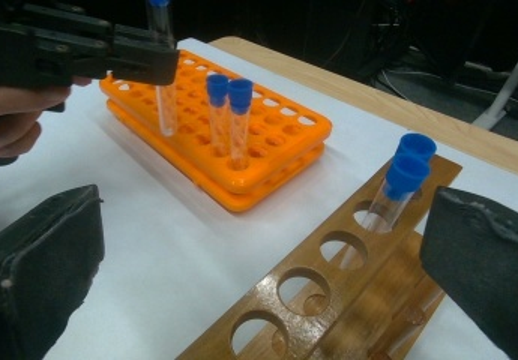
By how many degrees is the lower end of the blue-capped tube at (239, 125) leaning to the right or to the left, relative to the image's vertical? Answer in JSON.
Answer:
{"direction": "left", "degrees": 2}
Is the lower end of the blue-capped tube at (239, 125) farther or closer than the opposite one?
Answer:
Farther
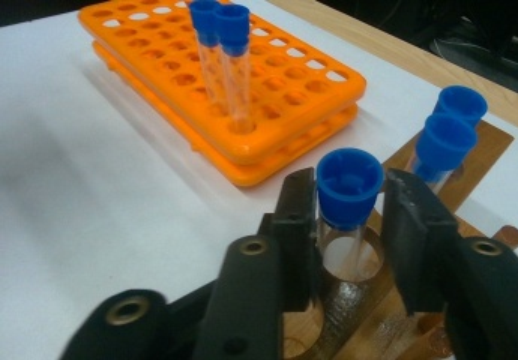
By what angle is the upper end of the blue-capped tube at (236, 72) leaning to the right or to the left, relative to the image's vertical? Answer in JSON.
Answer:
{"direction": "left", "degrees": 4}
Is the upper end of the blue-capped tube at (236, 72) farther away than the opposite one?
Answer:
No
